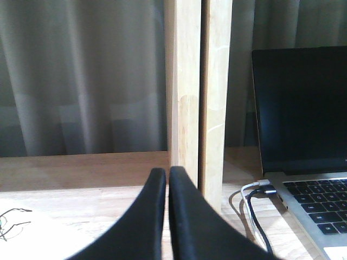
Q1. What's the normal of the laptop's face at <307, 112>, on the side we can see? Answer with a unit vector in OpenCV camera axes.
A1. (0.06, -0.06, -1.00)

